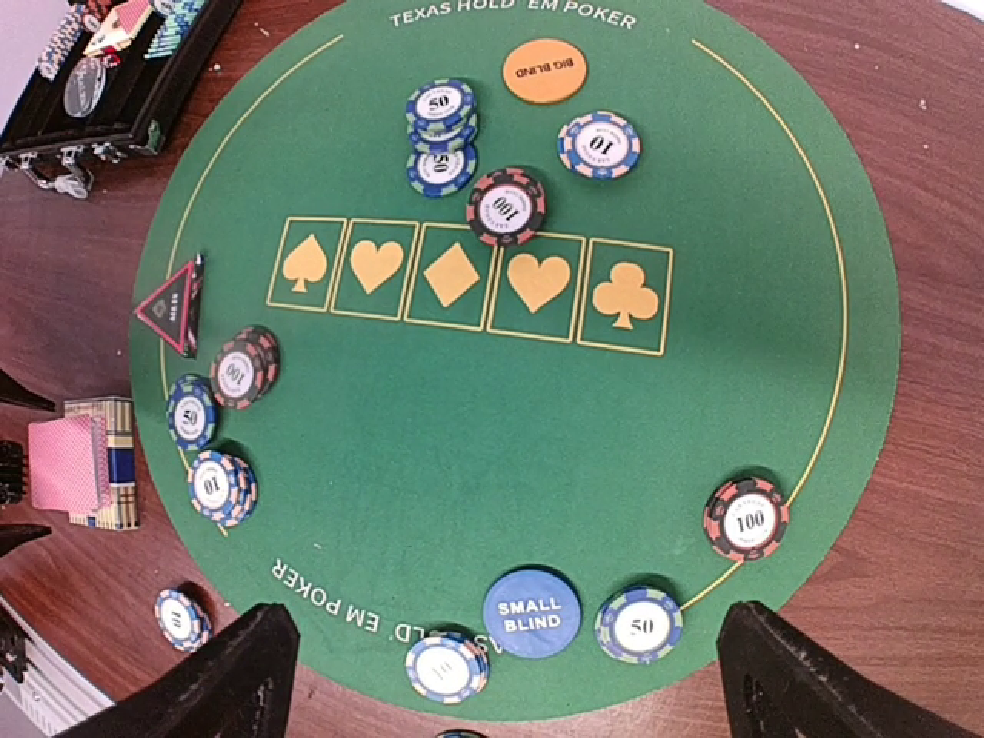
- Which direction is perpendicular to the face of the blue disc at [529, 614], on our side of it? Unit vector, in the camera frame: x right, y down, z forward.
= [-0.19, -0.13, -0.97]
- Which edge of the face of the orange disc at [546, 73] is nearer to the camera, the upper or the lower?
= Lower
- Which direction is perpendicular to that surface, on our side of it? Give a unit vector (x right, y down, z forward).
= [-0.18, -0.12, -0.98]
